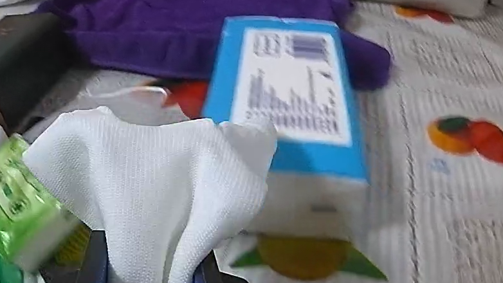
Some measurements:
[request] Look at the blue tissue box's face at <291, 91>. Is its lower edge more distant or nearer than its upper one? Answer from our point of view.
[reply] nearer
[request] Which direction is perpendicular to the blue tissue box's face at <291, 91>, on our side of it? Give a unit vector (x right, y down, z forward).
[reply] (0.01, -0.71, -0.70)
